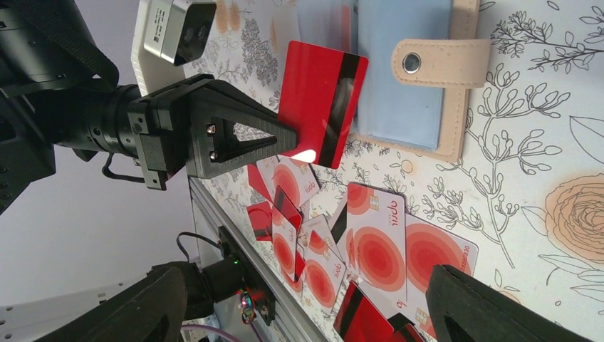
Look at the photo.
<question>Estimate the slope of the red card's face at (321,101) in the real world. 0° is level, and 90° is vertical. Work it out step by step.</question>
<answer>Normal (right, down, forward): [-0.32, 0.44, -0.83]
Up: [-0.82, 0.23, -0.53]
Result: 36°</answer>
